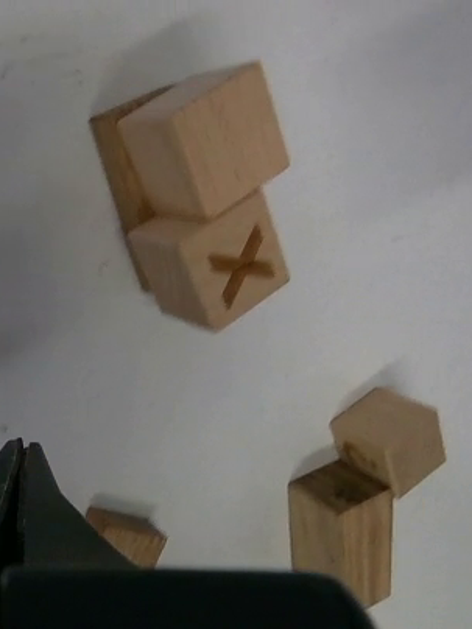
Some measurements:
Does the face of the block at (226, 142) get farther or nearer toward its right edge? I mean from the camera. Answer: Farther.
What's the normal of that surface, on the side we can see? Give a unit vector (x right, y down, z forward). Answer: [0.63, 0.19, -0.76]
